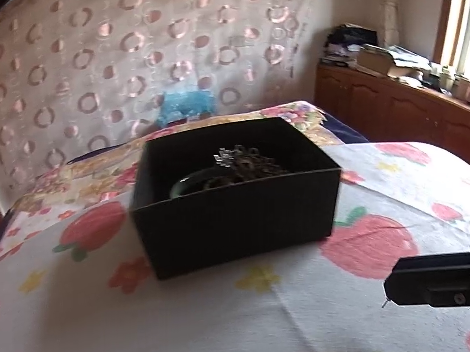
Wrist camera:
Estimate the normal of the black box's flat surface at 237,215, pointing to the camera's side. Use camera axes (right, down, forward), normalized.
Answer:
x=0.20, y=0.43, z=-0.88
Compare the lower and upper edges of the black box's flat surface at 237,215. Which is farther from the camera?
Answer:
The lower edge
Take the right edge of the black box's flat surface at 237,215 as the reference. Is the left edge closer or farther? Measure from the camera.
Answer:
Closer
